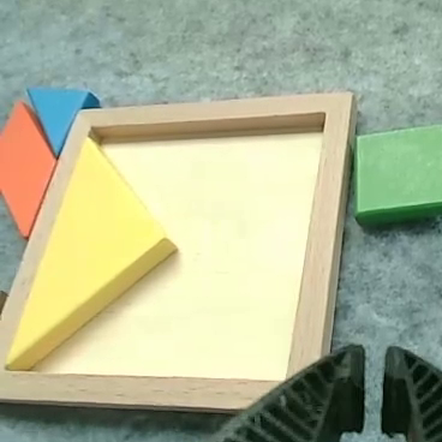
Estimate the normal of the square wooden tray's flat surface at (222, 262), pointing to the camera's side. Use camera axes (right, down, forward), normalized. (-0.43, -0.47, -0.77)
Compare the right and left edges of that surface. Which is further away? the left edge
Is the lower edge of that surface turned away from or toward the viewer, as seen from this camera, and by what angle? 27 deg toward the viewer
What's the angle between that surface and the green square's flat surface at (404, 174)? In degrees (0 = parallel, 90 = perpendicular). 1 deg
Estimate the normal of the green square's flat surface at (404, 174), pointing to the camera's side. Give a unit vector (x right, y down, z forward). (-0.45, -0.46, -0.76)
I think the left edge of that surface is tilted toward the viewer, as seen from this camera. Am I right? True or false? false
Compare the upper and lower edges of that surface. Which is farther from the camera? the upper edge
